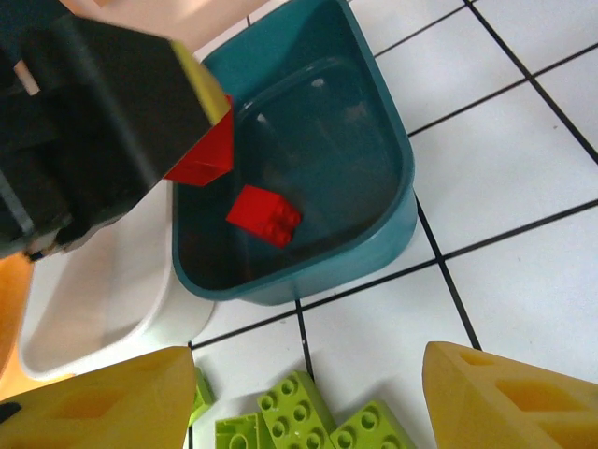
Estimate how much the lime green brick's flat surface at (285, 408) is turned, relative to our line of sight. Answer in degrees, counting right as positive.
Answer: -28
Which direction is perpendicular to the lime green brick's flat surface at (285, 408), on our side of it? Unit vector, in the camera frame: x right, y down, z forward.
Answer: x=-0.44, y=-0.45, z=-0.78
